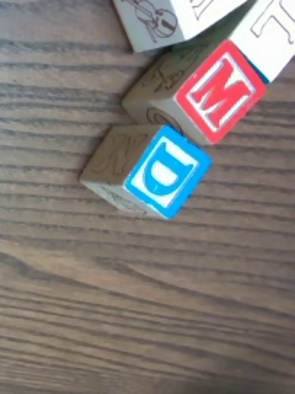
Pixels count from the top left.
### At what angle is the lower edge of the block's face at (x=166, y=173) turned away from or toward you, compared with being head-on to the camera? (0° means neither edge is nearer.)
away from me by 7°

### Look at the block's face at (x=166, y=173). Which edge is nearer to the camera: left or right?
the left edge

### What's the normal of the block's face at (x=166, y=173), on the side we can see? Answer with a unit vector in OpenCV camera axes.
(0.64, 0.13, -0.76)

